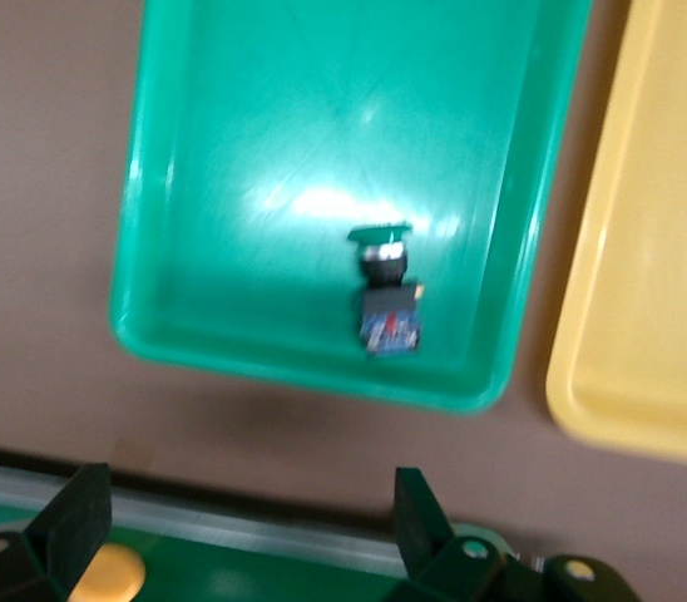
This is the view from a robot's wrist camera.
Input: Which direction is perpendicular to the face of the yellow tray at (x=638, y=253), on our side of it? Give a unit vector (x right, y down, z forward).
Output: [0.04, 0.12, -0.99]
